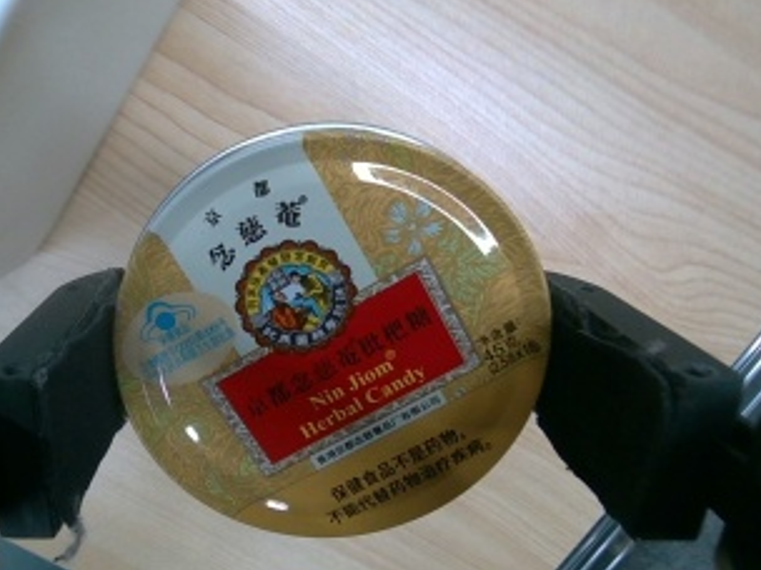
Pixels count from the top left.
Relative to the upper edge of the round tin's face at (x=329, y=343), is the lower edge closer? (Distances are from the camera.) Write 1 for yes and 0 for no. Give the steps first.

Normal (right, down, forward): x=0.19, y=0.24, z=-0.95
Result: 0

